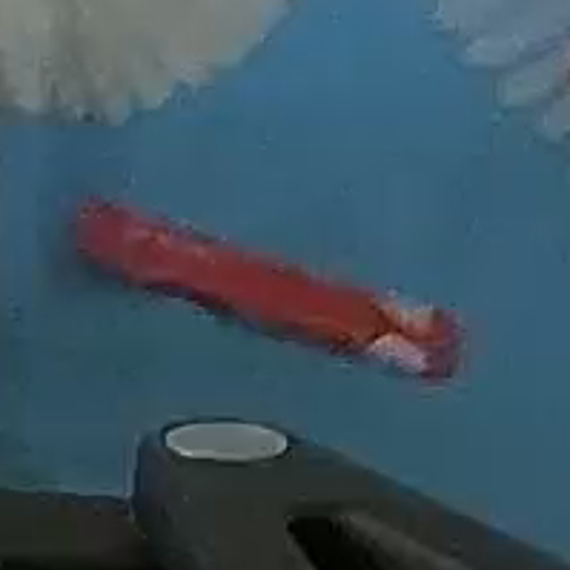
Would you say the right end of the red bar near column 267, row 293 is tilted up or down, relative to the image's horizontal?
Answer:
Down.
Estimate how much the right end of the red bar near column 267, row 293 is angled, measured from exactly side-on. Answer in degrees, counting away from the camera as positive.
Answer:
5
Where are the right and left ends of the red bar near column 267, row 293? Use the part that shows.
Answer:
column 461, row 357 and column 72, row 228
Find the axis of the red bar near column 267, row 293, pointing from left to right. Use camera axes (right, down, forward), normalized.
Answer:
x=0.94, y=0.32, z=0.09
